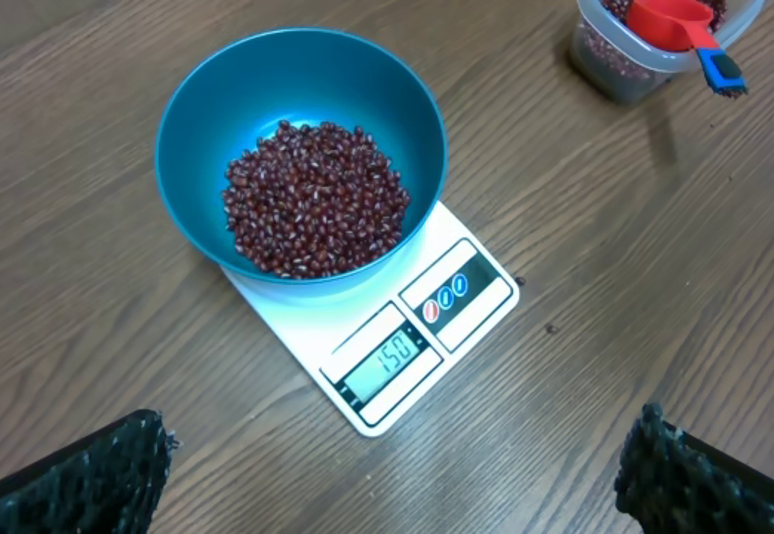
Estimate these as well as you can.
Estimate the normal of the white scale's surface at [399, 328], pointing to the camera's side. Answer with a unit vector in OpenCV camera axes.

[0.13, -0.22, -0.97]

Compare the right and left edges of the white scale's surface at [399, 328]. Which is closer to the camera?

the left edge

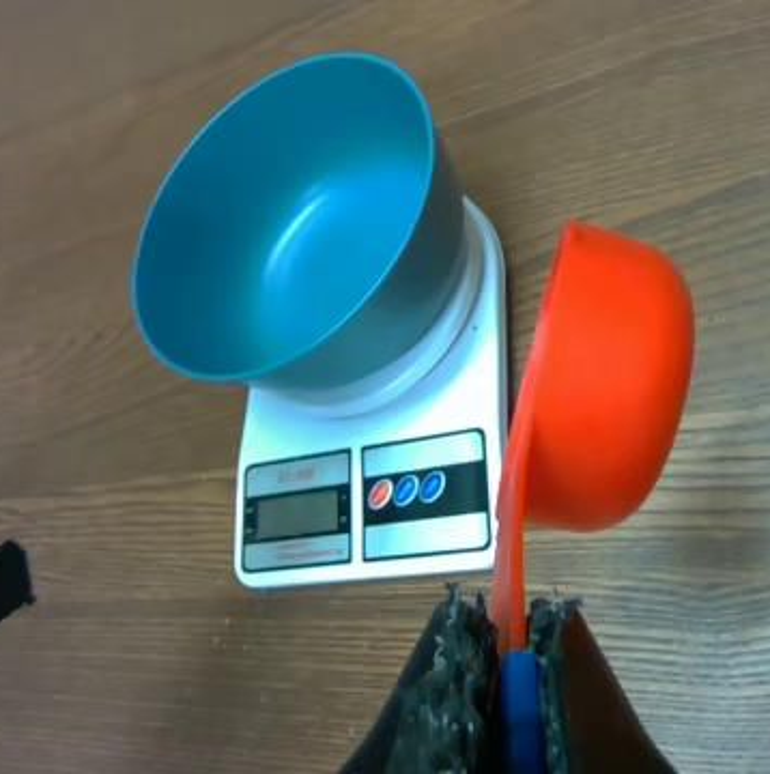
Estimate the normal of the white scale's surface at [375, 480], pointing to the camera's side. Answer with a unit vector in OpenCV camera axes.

[-0.54, -0.25, -0.81]

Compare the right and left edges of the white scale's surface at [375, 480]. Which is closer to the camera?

the right edge

